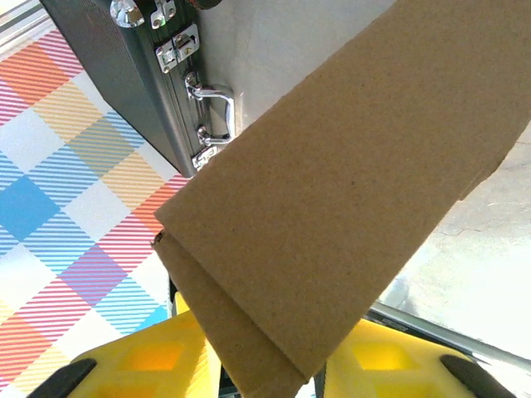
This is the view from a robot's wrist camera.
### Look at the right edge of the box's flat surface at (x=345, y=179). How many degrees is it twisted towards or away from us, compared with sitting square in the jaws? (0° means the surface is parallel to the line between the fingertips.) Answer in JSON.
{"direction": "away", "degrees": 4}

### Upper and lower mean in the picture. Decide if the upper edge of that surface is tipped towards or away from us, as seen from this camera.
away

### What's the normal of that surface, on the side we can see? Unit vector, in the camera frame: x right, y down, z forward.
x=0.06, y=-0.27, z=-0.96

